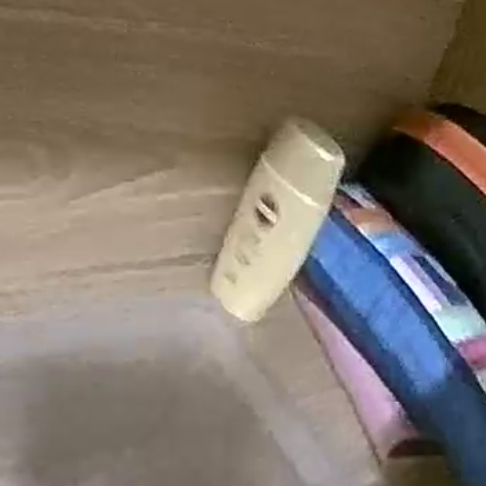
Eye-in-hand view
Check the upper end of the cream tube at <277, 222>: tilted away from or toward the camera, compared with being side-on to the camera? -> toward the camera
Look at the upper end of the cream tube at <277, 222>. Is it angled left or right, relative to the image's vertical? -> right
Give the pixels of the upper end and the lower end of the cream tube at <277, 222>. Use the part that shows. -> <319, 126> and <230, 316>
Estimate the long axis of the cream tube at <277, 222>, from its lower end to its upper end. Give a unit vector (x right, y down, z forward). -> [0.40, -0.80, -0.45]
